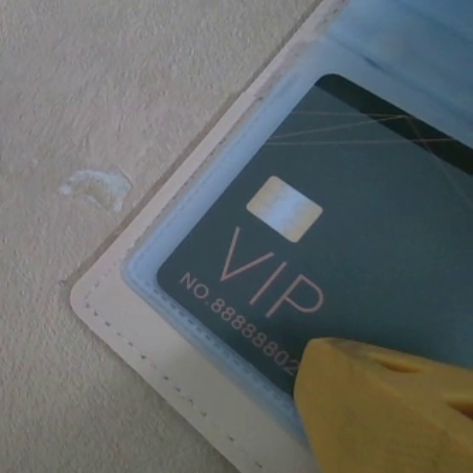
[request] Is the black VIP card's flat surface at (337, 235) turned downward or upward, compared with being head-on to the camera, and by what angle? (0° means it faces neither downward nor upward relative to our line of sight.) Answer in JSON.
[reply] {"direction": "up", "degrees": 12}
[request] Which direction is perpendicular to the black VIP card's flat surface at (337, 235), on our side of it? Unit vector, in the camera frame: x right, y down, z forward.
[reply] x=0.05, y=-0.19, z=-0.98
